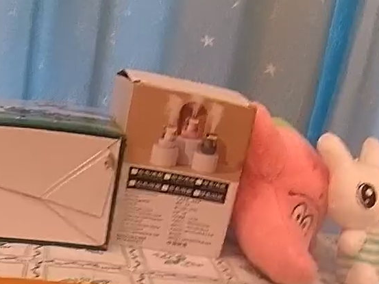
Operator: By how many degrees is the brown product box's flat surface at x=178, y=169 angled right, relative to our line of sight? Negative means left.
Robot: 13
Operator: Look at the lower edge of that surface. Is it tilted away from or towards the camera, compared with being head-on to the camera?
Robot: Away from the camera.
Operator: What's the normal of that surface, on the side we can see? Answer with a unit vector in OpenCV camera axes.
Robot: [0.24, 0.19, -0.95]
